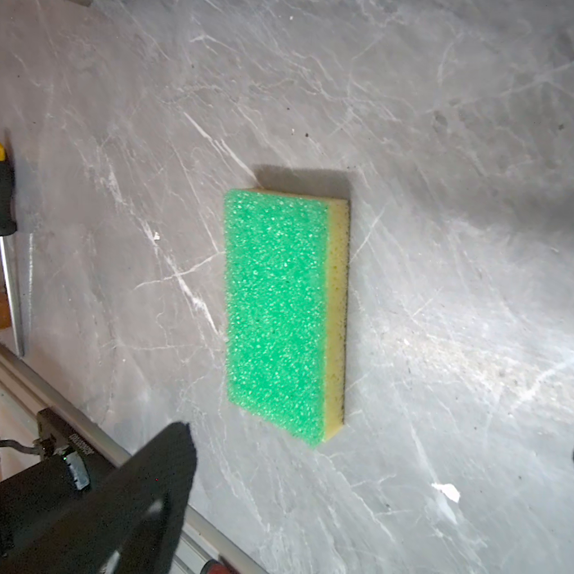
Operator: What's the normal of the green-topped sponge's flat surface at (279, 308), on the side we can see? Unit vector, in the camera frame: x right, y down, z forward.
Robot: x=-0.70, y=0.23, z=-0.67
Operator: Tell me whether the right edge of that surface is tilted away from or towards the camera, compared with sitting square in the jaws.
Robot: towards
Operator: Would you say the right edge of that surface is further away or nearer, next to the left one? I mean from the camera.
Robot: nearer
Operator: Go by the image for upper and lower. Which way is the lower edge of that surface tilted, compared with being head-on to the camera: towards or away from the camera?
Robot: away
